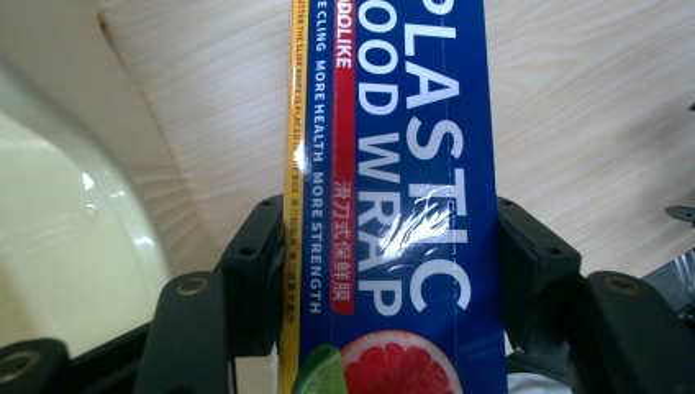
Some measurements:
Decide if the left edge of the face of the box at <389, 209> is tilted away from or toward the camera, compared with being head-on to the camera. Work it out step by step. Normal (right, down, forward): [0.08, -0.21, -0.98]
Result: Toward.
